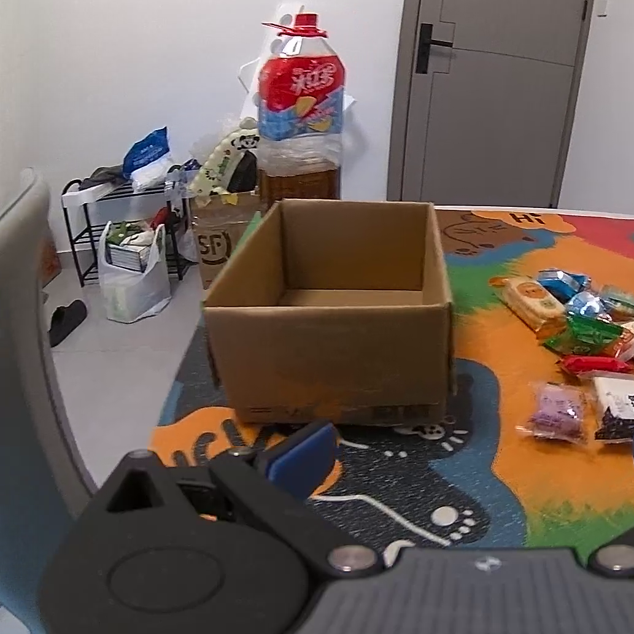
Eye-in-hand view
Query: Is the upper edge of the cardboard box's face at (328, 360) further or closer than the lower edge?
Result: Closer
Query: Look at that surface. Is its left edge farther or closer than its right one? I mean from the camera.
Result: Farther
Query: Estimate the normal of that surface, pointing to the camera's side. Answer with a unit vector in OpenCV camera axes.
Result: (-0.15, 0.56, -0.82)
